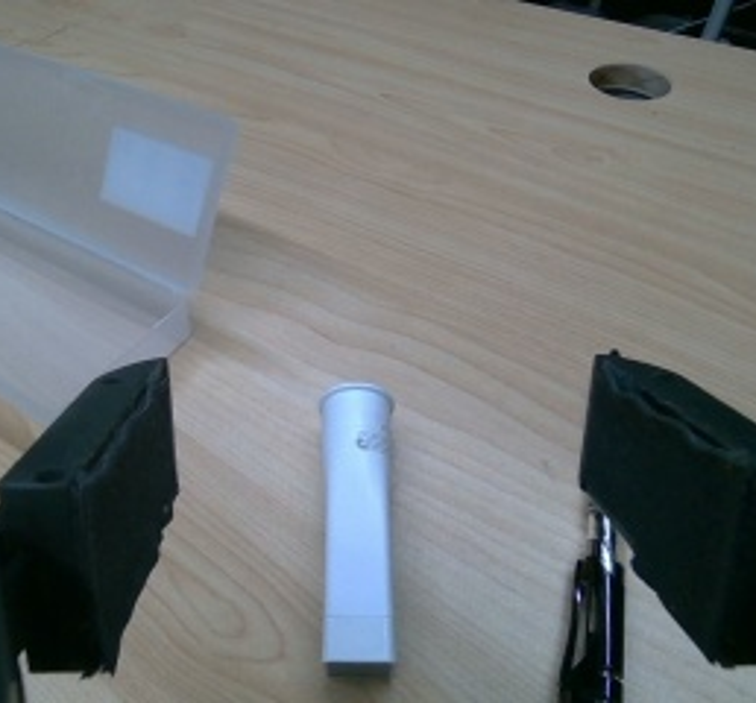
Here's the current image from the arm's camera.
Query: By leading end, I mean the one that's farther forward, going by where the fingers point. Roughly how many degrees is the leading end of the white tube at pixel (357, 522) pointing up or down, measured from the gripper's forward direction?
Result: 34° up
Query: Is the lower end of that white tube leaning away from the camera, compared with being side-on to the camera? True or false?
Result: false
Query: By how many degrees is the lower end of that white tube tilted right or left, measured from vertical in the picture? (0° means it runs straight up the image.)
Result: 1° right
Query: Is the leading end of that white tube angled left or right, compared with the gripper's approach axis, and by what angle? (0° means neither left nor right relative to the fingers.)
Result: 1° right
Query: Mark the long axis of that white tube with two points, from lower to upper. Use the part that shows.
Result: (360, 675) and (354, 384)
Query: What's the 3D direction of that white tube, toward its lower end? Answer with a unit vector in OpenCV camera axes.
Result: (0.04, 0.78, -0.62)
